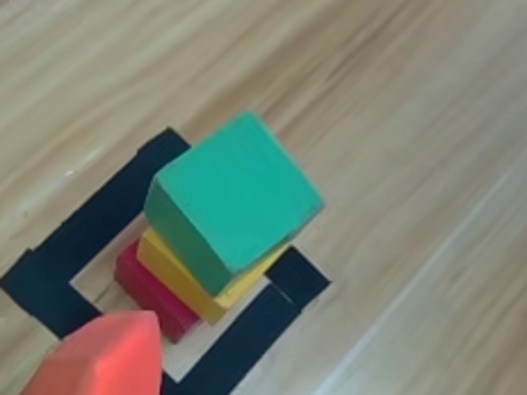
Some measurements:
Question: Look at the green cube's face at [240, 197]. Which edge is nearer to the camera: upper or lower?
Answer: the lower edge

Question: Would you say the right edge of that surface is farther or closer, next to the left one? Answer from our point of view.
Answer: farther

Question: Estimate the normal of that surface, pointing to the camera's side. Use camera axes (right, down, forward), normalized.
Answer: (0.22, -0.30, -0.93)

